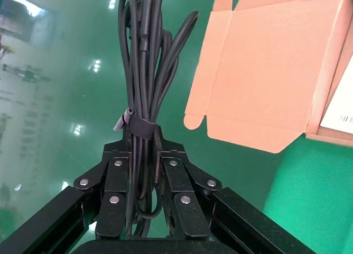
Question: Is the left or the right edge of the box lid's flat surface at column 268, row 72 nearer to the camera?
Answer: Right.

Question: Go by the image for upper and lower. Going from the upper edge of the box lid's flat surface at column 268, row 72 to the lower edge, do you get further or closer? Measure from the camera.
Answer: Closer.

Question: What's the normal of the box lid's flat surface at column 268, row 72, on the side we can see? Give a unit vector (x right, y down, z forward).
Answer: x=-0.56, y=-0.12, z=-0.82

